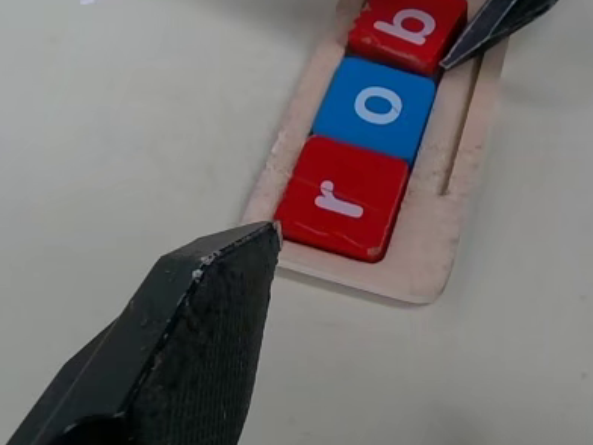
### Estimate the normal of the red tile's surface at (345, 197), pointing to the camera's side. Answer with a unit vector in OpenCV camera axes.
x=-0.13, y=-0.39, z=-0.91

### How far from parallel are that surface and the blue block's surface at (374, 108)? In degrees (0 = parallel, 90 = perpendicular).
3°.

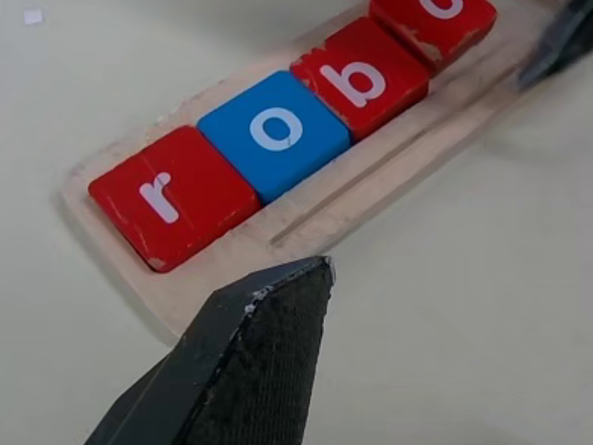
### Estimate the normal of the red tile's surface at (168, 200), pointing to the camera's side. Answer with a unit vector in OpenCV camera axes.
x=-0.11, y=-0.36, z=-0.92

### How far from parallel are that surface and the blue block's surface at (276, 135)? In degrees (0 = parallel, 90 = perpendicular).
2°.

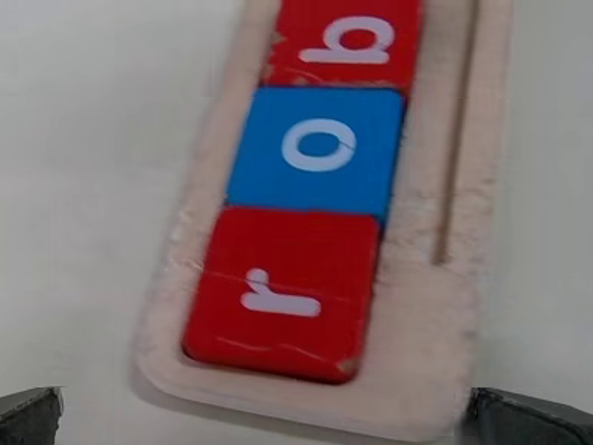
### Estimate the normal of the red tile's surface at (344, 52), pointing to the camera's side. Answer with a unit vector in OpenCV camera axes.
x=-0.07, y=-0.56, z=-0.83

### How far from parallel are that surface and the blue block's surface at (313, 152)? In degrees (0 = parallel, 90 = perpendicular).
2°.

